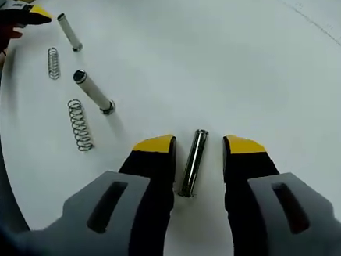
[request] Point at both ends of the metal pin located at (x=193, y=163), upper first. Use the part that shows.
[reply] (x=201, y=129) and (x=184, y=196)
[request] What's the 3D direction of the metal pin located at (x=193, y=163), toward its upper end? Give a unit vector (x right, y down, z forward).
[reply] [0.29, -0.93, 0.22]
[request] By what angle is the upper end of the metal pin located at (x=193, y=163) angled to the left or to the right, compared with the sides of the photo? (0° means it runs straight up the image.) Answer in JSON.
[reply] {"direction": "right", "degrees": 14}
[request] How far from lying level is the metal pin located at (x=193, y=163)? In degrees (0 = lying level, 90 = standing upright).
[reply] 2°.
